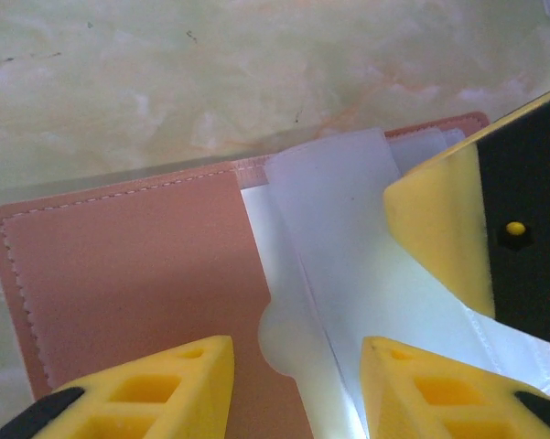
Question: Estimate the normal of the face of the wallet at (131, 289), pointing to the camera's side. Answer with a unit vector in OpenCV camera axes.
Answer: (0.23, -0.18, -0.96)

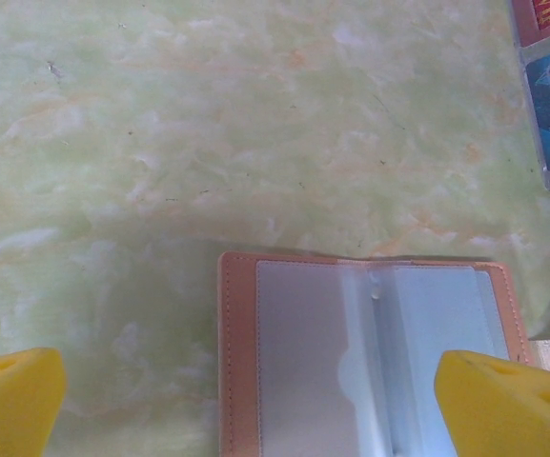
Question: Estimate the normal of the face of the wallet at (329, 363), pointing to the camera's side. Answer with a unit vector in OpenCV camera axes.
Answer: (0.26, -0.30, -0.92)

